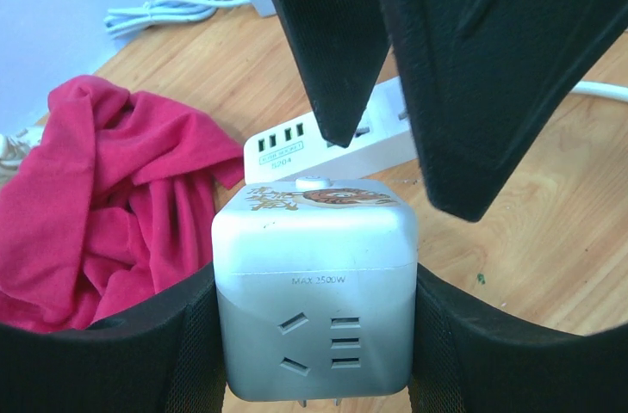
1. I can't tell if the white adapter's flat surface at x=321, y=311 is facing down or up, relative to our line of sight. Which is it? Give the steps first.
Normal (right, down, forward): x=0.02, y=0.19, z=-0.98
Result: down
